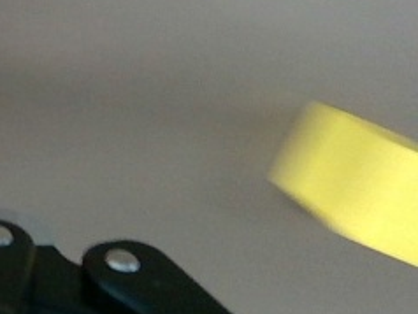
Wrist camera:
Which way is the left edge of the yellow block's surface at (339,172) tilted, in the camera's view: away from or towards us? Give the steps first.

Normal (right, down, forward): (-0.77, -0.36, -0.53)
Result: Away from us.

